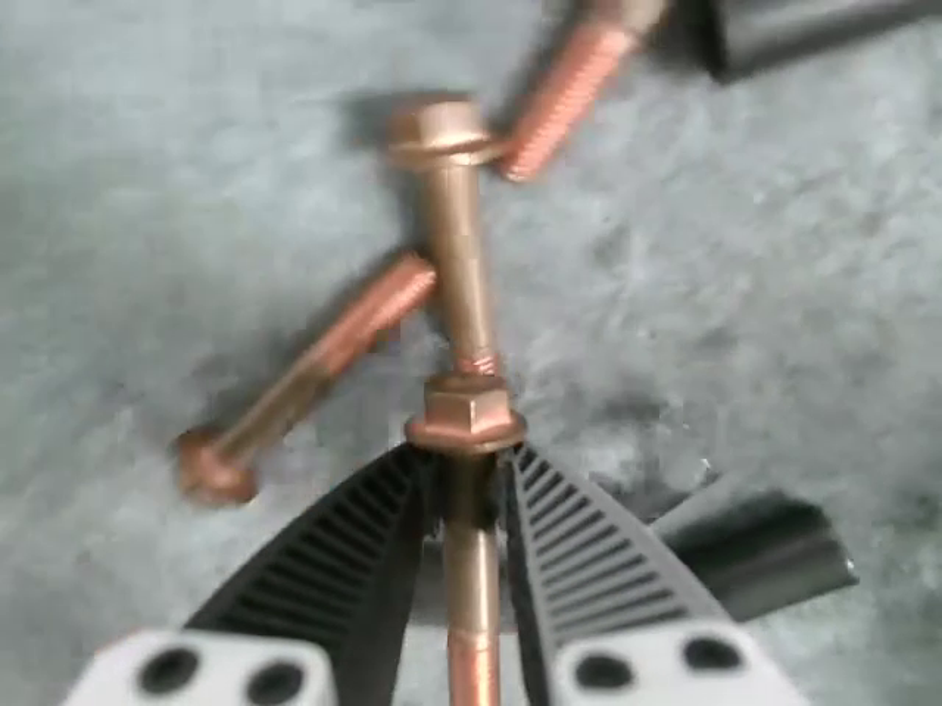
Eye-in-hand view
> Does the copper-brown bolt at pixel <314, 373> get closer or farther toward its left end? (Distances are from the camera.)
Farther.
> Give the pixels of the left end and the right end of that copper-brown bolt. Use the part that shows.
<189, 496> and <427, 262>
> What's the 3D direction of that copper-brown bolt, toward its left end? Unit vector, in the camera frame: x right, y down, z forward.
[-0.71, 0.65, 0.26]
